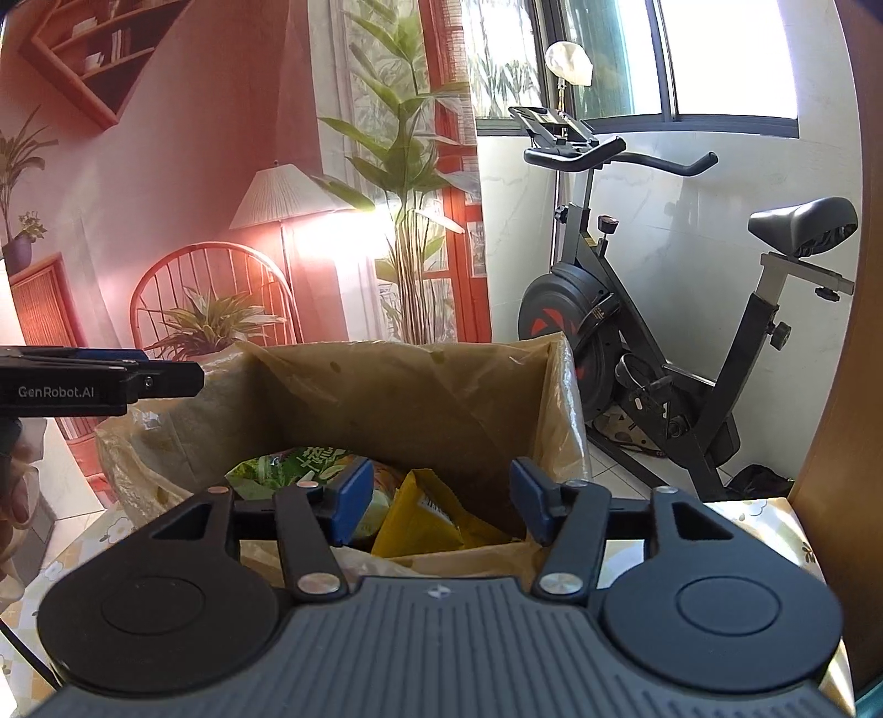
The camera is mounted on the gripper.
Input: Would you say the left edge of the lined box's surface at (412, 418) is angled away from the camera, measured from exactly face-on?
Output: yes
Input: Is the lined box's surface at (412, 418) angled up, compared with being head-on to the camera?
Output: no
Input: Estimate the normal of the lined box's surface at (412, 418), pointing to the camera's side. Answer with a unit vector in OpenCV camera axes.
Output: [-0.27, 0.29, -0.92]
